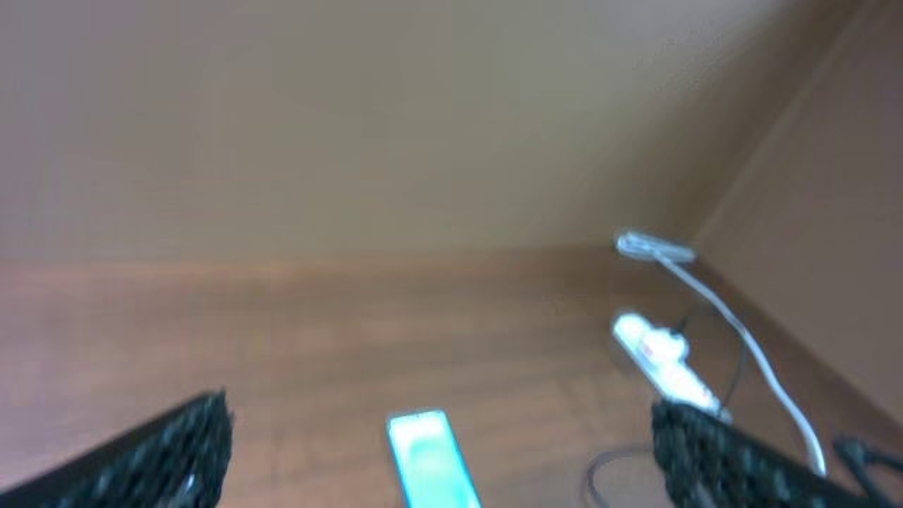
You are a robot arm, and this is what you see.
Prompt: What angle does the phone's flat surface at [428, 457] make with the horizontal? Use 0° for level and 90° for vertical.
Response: 3 degrees.

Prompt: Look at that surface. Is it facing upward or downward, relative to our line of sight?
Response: Up.

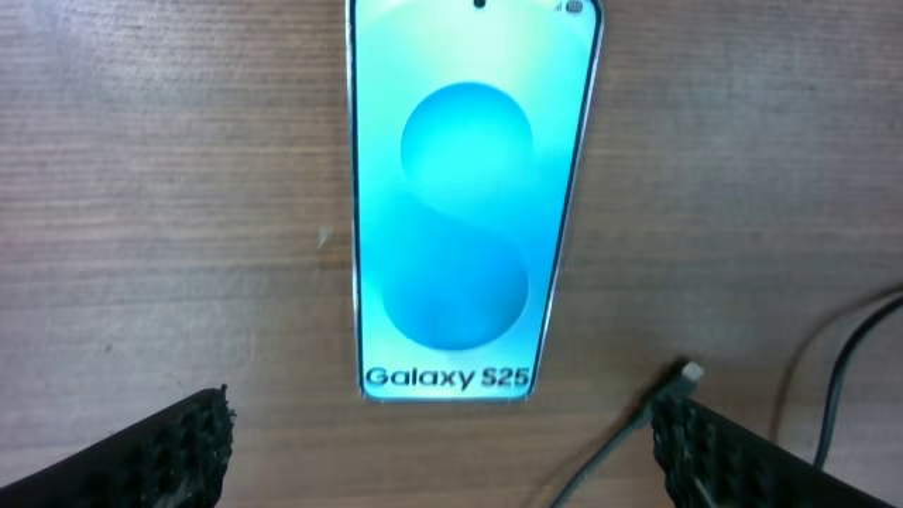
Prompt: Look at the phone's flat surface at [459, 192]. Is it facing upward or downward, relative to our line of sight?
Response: Down.

